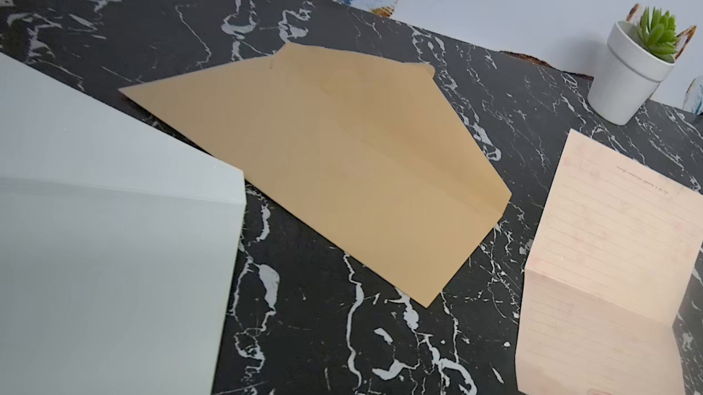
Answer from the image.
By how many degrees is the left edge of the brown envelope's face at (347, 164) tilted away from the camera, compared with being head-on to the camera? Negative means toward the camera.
-7
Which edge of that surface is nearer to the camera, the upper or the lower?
The lower edge
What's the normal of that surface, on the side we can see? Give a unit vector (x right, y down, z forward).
x=0.07, y=-0.71, z=-0.70
